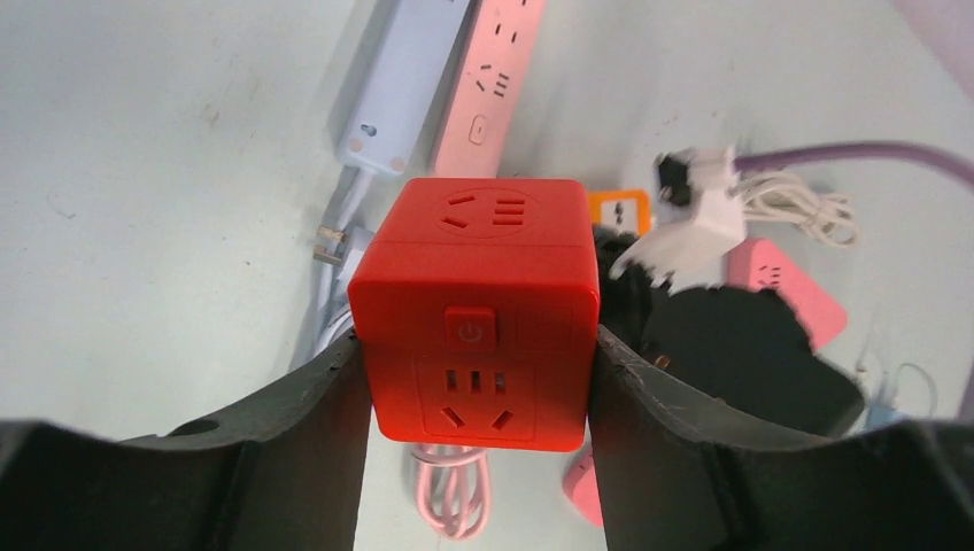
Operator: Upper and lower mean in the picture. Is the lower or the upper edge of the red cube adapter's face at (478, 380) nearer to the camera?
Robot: The upper edge.
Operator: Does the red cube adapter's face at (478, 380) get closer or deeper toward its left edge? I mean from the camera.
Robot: Deeper.
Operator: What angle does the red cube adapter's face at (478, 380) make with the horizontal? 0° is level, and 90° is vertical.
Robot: 39°.
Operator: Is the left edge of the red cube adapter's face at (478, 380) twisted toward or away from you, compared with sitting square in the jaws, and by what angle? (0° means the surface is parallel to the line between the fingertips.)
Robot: Away from me by 5°.
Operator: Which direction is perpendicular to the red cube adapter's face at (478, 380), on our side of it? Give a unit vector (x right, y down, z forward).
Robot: x=-0.09, y=0.52, z=-0.85
